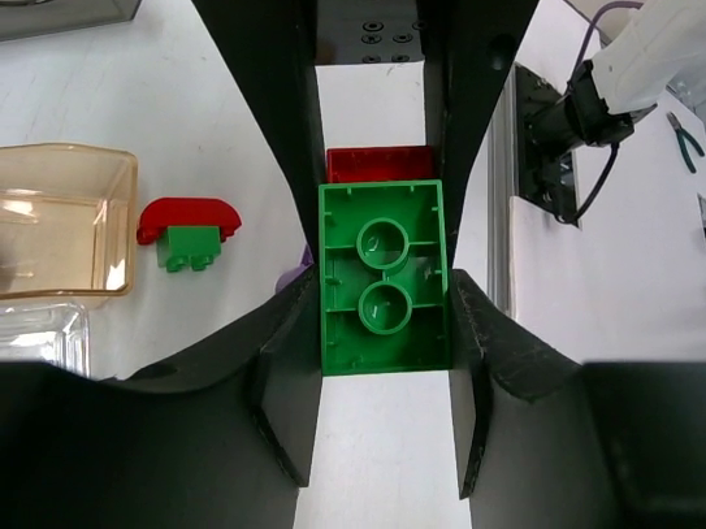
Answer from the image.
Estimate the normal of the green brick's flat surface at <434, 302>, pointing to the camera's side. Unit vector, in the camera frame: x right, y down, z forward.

[-0.05, -0.11, -0.99]

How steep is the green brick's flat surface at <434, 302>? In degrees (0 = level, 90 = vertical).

35 deg

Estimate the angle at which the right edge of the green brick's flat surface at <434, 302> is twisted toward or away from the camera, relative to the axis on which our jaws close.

3 deg away from the camera

